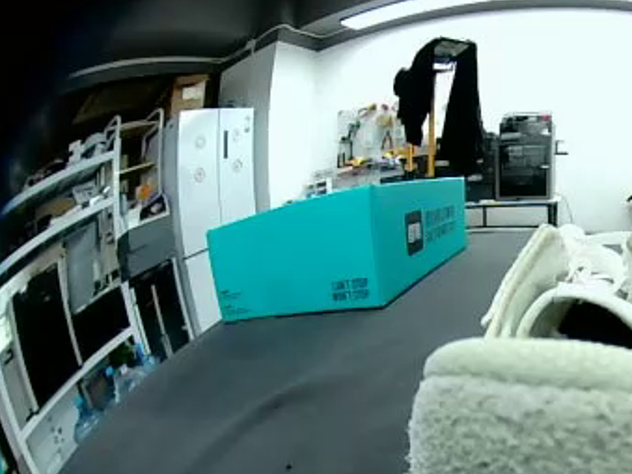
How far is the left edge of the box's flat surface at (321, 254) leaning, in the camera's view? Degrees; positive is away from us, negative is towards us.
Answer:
35
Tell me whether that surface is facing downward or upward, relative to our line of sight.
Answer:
Down.
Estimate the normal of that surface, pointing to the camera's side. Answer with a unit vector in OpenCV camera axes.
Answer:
[-0.58, 0.17, -0.79]
